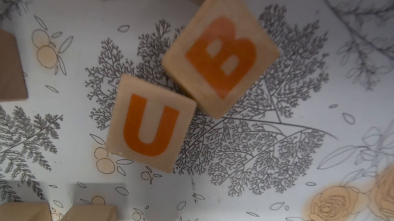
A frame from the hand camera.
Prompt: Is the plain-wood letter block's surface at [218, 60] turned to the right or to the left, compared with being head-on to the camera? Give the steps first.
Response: Normal (right, down, forward): [0.17, 0.09, -0.98]
Result: to the right

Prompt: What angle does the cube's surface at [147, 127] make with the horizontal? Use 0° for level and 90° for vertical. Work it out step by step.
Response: Normal (right, down, forward): [0.16, 0.10, -0.98]
Up: [0.16, 0.09, -0.98]
Result: 0 degrees

